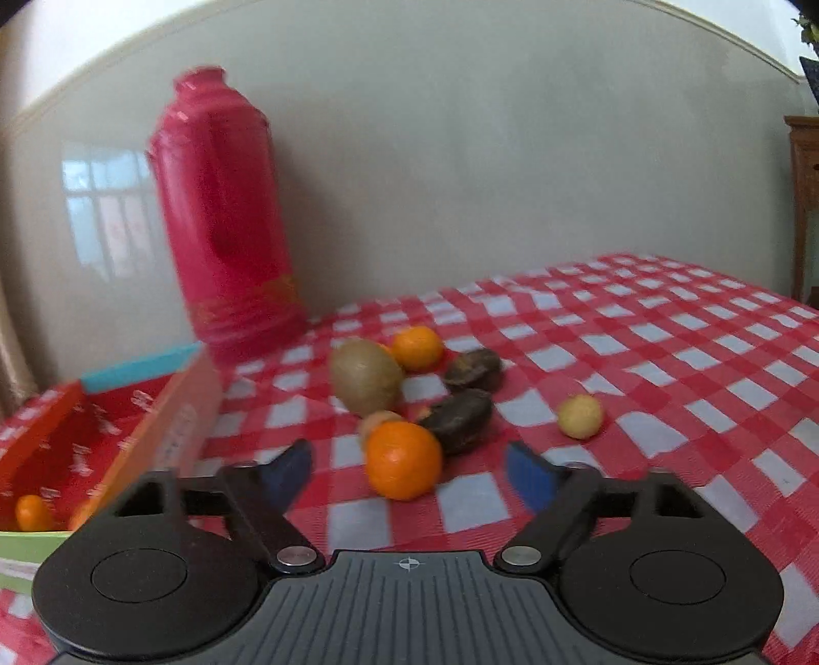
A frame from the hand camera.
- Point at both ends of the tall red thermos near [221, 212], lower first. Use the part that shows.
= [260, 357] and [200, 67]
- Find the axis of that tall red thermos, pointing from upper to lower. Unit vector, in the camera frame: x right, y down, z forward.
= (0.15, 0.92, 0.37)
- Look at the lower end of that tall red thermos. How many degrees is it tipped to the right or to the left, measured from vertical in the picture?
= right by 12 degrees
